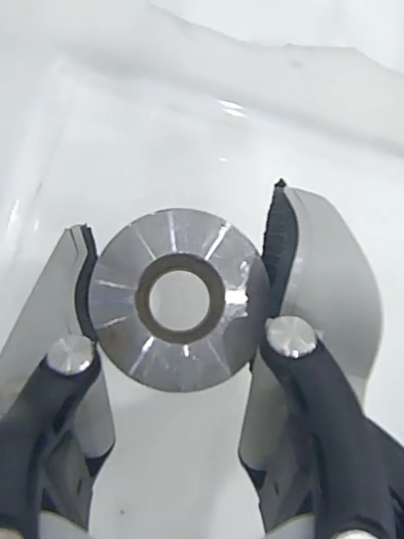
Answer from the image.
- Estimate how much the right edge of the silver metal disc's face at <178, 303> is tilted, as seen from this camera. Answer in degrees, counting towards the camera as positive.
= -1
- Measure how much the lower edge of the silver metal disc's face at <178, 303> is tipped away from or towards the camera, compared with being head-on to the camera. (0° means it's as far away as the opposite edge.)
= towards the camera by 2°
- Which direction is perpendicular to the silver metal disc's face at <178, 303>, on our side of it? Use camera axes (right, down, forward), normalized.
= x=0.06, y=-0.10, z=-0.99
